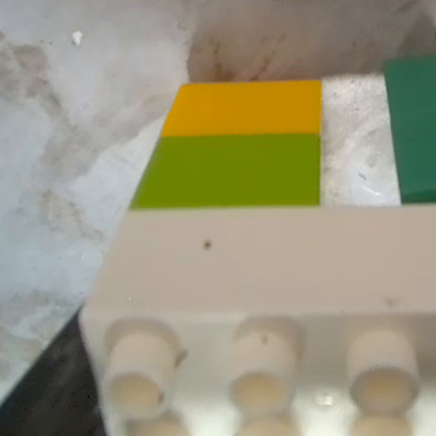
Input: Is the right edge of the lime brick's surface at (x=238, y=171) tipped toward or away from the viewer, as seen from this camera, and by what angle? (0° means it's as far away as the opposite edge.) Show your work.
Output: Normal (right, down, forward): [-0.09, -0.70, -0.71]
Result: toward by 5°
